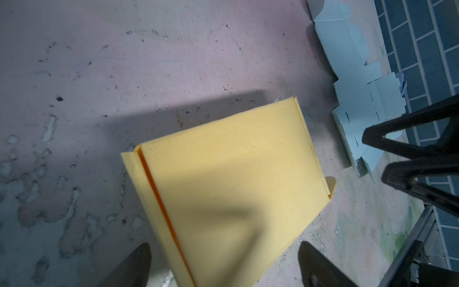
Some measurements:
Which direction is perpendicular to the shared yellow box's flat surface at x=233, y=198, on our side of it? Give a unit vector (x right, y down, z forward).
x=0.54, y=-0.24, z=-0.81
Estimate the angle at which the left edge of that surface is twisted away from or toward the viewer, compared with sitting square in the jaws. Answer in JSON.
{"direction": "toward", "degrees": 30}
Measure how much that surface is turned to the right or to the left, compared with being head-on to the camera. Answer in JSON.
{"direction": "right", "degrees": 34}
